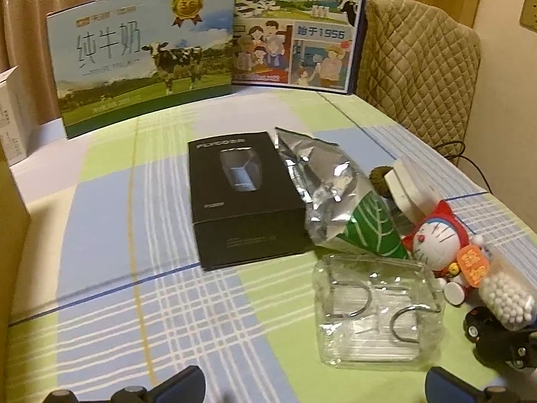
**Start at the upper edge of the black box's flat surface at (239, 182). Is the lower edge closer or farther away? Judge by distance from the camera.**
closer

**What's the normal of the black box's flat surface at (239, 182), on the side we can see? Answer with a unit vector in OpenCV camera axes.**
(0.03, -0.80, -0.61)

